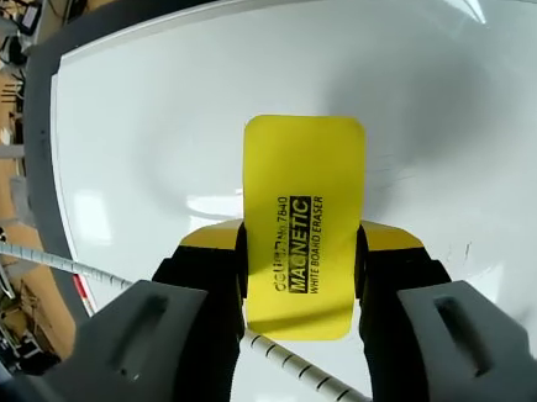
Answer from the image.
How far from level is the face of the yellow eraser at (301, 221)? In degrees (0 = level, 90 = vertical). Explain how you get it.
Normal (right, down, forward): (-0.12, 0.18, -0.98)
Up: (-0.21, 0.24, -0.95)
Result: 6 degrees

